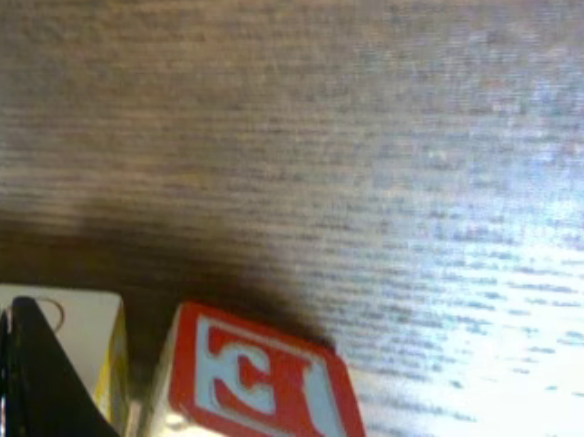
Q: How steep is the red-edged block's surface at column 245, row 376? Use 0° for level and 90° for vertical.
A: 90 degrees.
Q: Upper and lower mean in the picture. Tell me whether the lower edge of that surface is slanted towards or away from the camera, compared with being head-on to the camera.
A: Towards.
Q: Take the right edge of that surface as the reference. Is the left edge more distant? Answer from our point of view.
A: No.
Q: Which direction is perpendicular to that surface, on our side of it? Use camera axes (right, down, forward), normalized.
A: x=0.35, y=-0.84, z=-0.41
